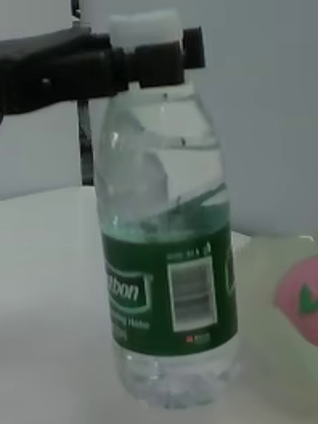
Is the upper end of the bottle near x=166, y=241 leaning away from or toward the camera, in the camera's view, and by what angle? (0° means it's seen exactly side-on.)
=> 13° toward
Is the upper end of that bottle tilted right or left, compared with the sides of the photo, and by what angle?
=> 6° left
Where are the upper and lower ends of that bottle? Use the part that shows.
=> x=151, y=84 and x=183, y=407
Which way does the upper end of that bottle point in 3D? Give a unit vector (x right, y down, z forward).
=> [-0.09, -0.98, -0.19]
